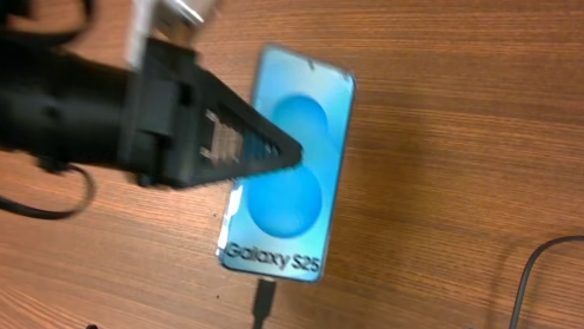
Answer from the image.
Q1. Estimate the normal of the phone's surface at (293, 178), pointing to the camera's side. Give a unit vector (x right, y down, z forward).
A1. [0.28, -0.14, -0.95]

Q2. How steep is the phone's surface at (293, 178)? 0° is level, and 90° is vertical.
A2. 36 degrees

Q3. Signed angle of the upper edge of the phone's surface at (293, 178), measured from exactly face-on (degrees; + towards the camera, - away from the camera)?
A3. -6

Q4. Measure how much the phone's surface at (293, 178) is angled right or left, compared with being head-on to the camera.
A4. right by 17 degrees

